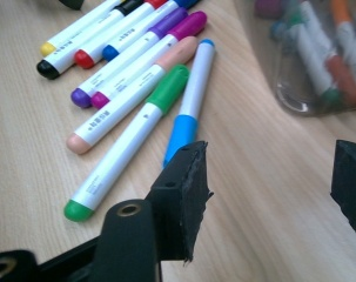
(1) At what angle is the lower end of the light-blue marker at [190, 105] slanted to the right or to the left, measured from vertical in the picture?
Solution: 17° left
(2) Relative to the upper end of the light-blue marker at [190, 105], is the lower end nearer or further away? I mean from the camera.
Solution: Nearer
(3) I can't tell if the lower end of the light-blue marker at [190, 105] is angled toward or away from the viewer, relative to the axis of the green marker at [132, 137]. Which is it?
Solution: Toward
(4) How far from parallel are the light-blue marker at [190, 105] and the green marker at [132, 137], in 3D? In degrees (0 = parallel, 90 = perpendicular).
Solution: 16°
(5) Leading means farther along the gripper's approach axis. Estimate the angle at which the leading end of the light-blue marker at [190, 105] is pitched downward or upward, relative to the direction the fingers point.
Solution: 41° up
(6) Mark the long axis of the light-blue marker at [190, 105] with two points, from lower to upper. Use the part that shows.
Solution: [171, 168] and [210, 40]
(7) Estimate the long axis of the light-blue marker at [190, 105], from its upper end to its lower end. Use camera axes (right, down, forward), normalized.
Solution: x=-0.25, y=0.84, z=-0.48
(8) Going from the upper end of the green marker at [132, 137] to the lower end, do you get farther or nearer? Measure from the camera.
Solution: Nearer
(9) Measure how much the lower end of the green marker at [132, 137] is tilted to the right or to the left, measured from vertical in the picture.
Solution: 37° left
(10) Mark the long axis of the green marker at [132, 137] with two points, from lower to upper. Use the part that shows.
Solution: [70, 219] and [186, 67]
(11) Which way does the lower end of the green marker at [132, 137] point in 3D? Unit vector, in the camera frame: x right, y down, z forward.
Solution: x=-0.50, y=0.79, z=-0.36
